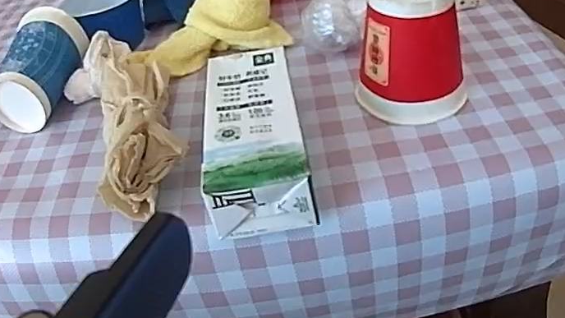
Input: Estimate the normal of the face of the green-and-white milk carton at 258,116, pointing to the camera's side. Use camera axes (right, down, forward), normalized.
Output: (-0.13, -0.76, -0.64)
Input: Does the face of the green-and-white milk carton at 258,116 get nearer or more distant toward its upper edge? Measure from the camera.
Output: More distant.
